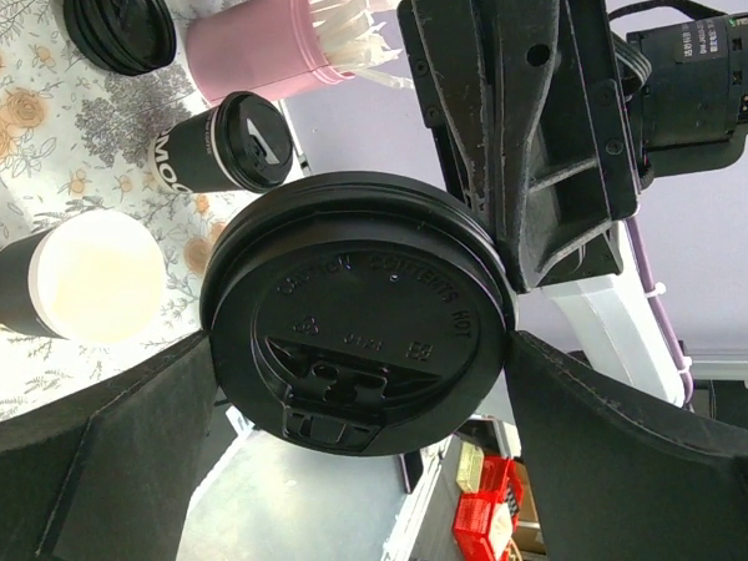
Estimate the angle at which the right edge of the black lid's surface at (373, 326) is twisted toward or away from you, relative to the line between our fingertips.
toward by 1°
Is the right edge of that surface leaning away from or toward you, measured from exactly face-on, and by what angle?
toward by 2°
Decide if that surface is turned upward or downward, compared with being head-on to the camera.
down
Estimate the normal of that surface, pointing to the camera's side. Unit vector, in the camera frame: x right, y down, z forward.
x=-0.02, y=0.62, z=-0.79
